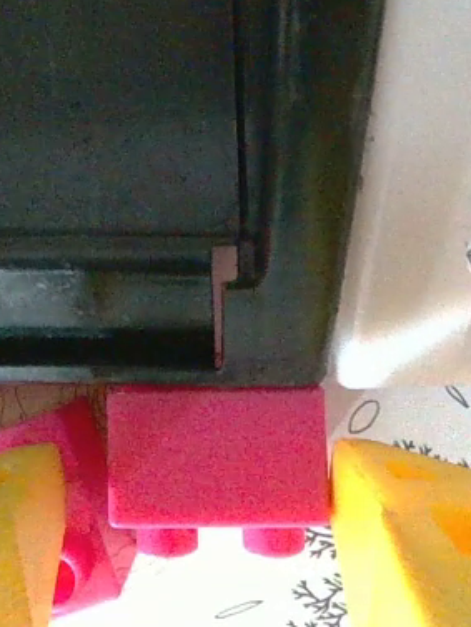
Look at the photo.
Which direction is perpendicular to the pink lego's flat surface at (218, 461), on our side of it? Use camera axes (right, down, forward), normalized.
[-0.01, 0.05, -1.00]
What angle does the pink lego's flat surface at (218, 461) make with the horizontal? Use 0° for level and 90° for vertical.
1°
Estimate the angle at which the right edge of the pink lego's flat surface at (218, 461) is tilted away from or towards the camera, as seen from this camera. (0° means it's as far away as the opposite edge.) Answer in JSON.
{"direction": "towards", "degrees": 2}
